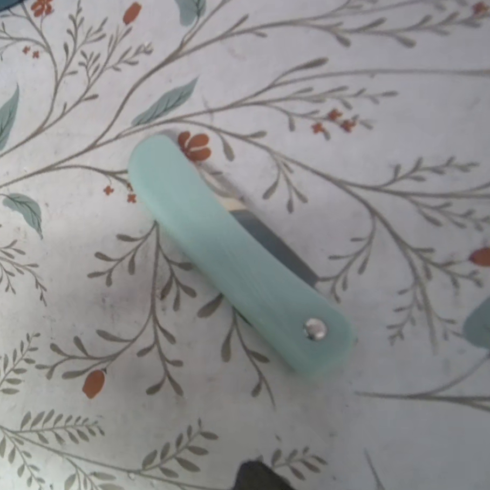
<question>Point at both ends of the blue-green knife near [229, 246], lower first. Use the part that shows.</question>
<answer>[342, 364] and [135, 147]</answer>
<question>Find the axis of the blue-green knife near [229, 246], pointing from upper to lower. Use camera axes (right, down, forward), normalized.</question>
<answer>[0.68, 0.73, -0.09]</answer>
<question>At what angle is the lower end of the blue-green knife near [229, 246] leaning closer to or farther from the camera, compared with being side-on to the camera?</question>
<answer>closer by 7°</answer>
